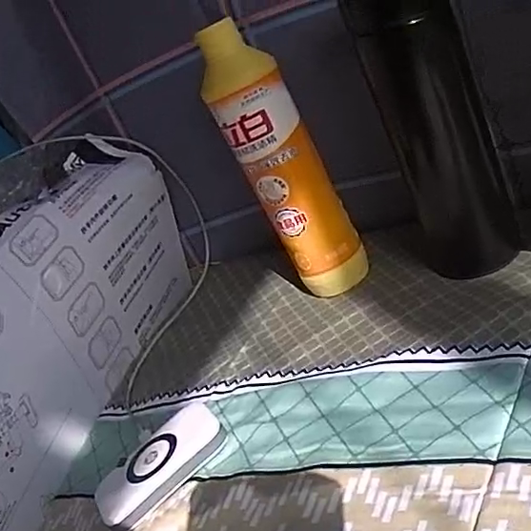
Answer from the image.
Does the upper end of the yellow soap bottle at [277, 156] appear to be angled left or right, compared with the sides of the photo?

left

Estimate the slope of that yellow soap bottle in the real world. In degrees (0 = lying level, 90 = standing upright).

87 degrees

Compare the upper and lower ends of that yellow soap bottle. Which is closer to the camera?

upper

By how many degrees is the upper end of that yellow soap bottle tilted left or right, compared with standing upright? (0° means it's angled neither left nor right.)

left by 2 degrees

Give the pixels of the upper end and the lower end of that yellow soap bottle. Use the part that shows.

[210, 25] and [346, 291]

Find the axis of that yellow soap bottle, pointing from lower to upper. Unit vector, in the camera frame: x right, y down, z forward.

[-0.48, -0.81, -0.33]

